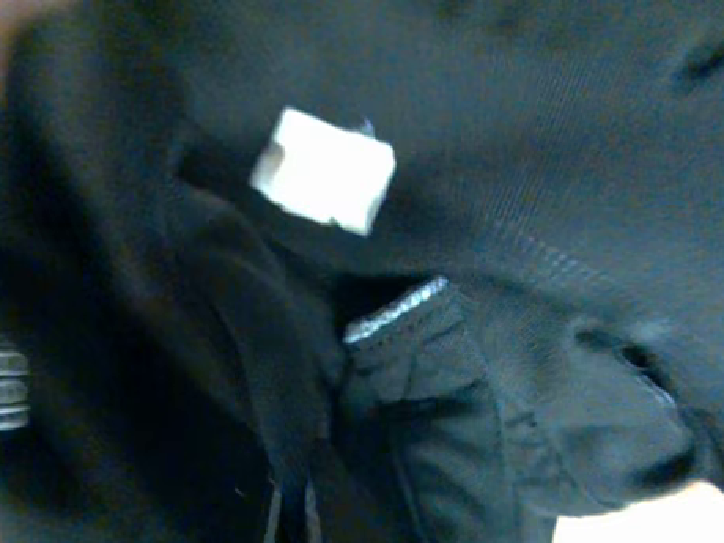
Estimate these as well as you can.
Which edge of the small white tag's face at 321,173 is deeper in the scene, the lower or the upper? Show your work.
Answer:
Normal (right, down, forward): (0.06, -0.27, -0.96)
Result: The upper edge.
